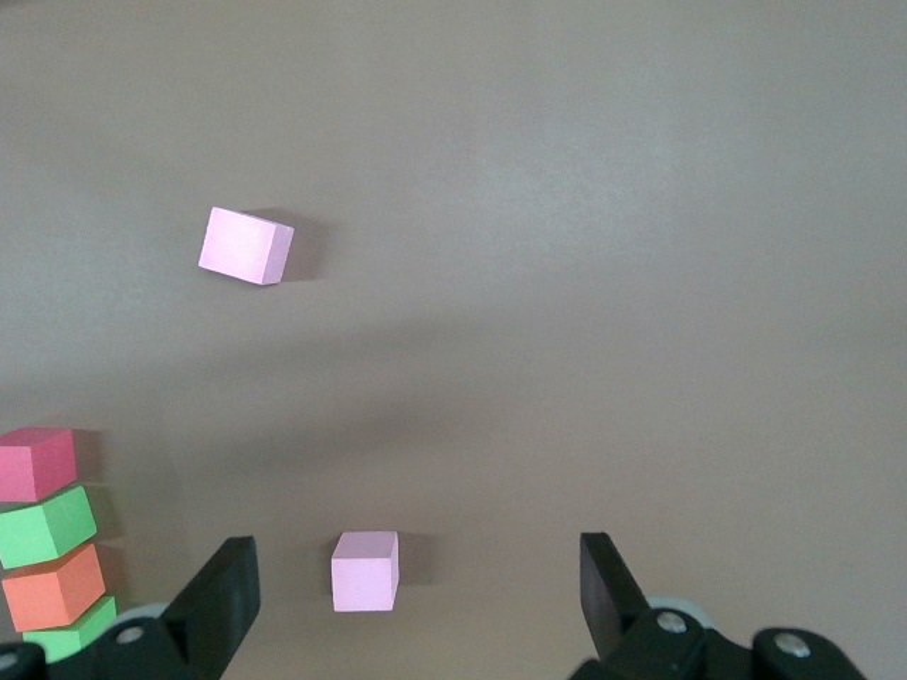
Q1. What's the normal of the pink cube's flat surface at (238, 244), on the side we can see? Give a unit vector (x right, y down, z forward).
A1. x=-0.02, y=0.15, z=-0.99

